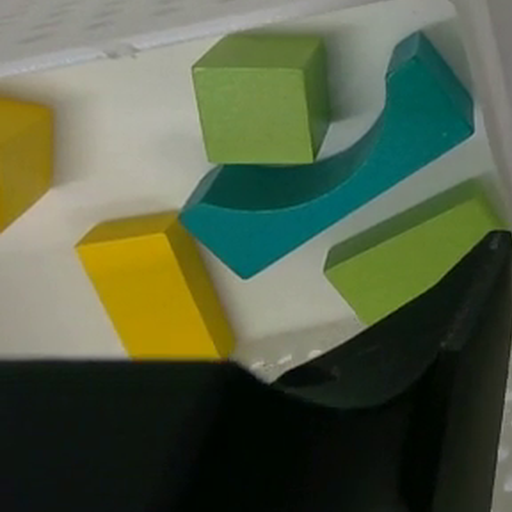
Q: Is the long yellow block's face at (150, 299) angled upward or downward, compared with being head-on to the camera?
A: Downward.
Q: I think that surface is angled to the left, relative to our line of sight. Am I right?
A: Yep.
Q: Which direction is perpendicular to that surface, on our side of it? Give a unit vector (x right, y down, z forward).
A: (-0.22, 0.54, -0.81)
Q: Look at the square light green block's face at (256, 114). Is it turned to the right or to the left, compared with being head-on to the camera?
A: To the left.
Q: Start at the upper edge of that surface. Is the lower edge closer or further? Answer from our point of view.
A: Further.
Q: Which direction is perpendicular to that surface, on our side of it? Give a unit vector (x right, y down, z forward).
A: (-0.24, 0.51, -0.83)
